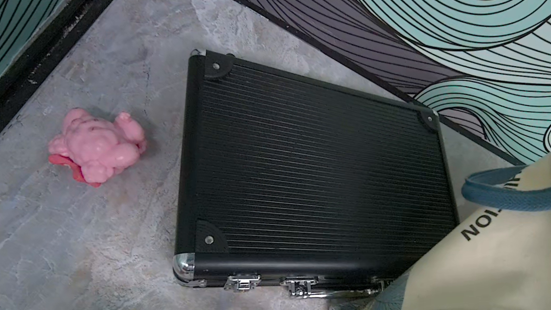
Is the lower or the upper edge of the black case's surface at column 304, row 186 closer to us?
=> The lower edge.
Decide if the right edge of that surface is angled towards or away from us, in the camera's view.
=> Away from us.
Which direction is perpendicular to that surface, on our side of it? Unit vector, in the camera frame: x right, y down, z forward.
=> [0.25, -0.51, -0.82]
